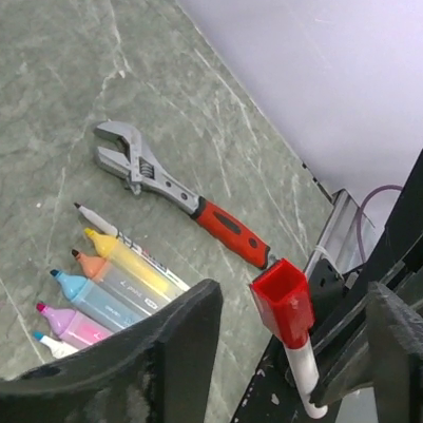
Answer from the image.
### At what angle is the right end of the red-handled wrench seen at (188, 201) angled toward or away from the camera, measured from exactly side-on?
19 degrees away from the camera.

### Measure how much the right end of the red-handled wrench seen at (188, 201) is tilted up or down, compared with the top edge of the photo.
36 degrees down.

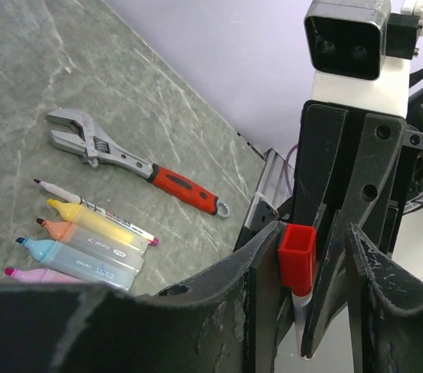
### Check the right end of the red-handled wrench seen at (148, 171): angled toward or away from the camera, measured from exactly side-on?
Away from the camera.

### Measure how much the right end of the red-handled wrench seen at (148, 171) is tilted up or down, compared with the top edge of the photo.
27 degrees down.

